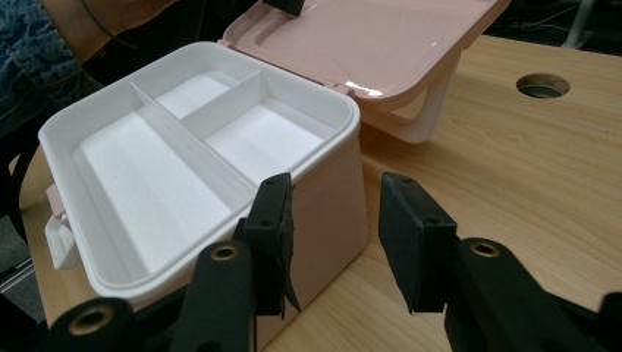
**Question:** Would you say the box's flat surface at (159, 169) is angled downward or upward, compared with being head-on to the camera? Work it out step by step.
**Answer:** Normal (right, down, forward): x=-0.20, y=-0.65, z=-0.74
Result: Up

